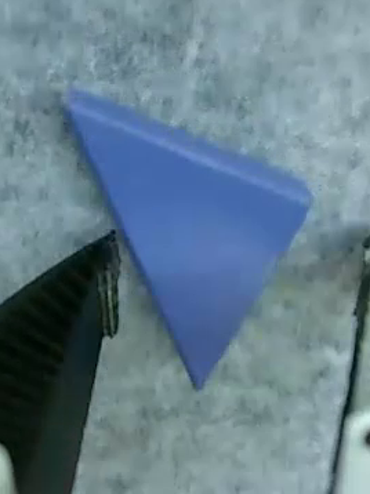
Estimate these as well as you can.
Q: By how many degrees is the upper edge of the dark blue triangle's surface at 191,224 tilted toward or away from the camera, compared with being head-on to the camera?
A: 28° toward.
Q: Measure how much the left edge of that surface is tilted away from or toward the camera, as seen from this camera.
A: 2° toward.
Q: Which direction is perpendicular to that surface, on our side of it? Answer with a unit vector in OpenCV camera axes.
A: x=0.01, y=0.49, z=-0.87
